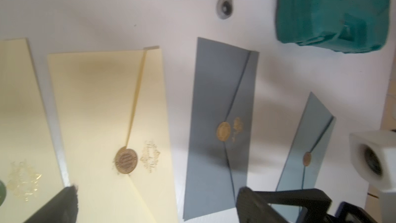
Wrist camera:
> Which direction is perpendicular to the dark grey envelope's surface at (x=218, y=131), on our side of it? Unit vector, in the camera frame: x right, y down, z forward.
[0.59, 0.12, -0.80]
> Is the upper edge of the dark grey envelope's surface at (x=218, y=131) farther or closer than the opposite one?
Closer
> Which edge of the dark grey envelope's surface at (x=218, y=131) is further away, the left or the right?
The right edge
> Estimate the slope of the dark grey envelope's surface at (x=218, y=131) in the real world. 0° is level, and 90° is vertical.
0 degrees
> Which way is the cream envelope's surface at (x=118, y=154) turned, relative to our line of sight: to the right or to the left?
To the right
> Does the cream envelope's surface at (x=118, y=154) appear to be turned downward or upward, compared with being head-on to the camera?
Downward
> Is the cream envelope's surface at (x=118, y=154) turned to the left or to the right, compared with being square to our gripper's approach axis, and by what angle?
24 degrees to the right
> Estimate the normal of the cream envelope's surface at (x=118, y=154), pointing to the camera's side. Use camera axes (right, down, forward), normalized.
[0.59, 0.12, -0.80]
